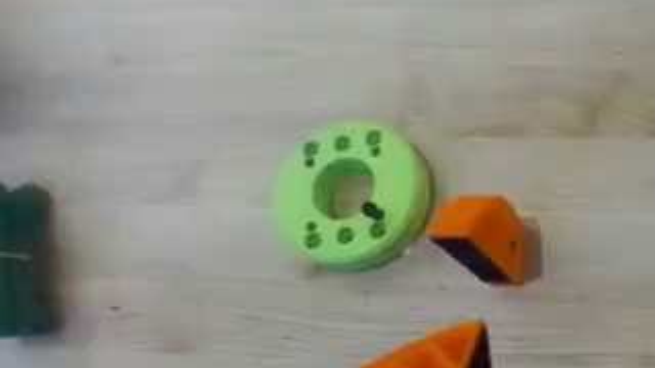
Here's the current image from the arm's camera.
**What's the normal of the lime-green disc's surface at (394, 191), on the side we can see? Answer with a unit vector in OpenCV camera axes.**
[-0.48, -0.36, -0.80]

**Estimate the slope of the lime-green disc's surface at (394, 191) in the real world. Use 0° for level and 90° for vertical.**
1 degree.

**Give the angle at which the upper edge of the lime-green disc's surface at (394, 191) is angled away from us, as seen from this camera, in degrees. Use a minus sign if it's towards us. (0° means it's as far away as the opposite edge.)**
23

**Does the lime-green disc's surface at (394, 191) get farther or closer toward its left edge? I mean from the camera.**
Farther.

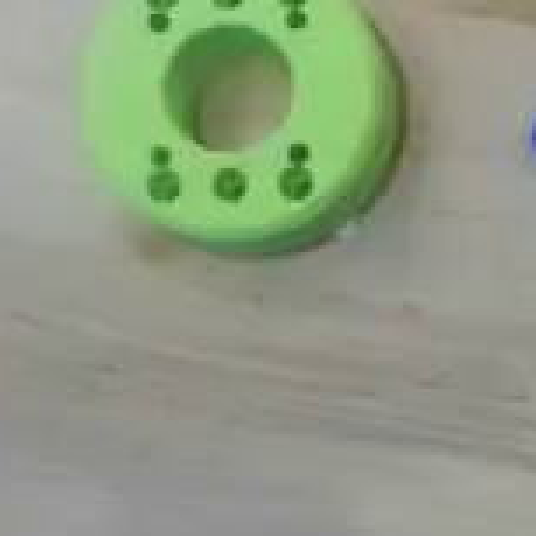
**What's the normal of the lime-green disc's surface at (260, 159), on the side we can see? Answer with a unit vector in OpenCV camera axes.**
[-0.35, -0.28, -0.90]

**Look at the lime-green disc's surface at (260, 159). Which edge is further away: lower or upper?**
Upper.

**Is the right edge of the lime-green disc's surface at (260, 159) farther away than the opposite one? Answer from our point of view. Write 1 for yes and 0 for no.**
0

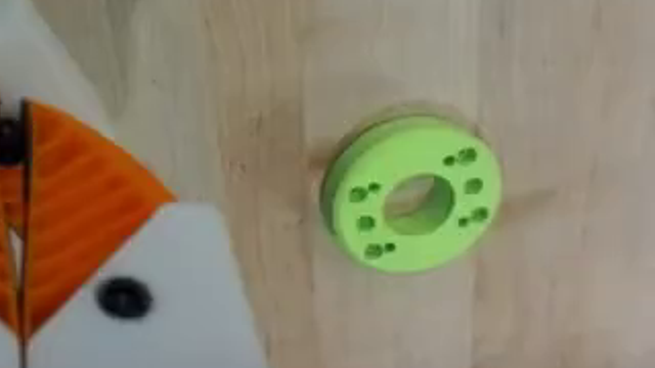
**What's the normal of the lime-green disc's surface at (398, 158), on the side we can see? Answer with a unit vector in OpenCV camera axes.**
[0.37, 0.46, -0.81]

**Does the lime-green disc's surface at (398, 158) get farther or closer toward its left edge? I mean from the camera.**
Closer.

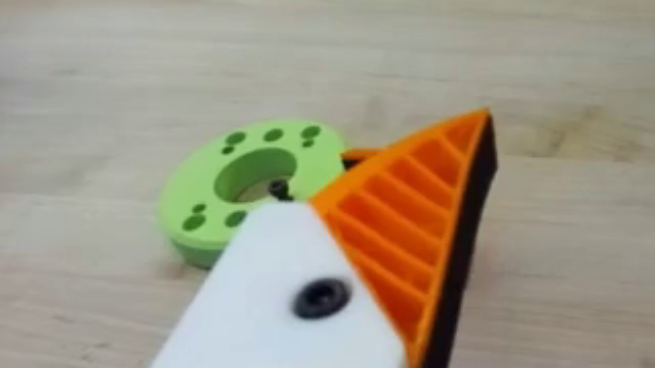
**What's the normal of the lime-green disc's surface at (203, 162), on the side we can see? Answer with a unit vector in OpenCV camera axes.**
[-0.29, -0.69, -0.66]

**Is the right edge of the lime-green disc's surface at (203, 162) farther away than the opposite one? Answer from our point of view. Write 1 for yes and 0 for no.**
0

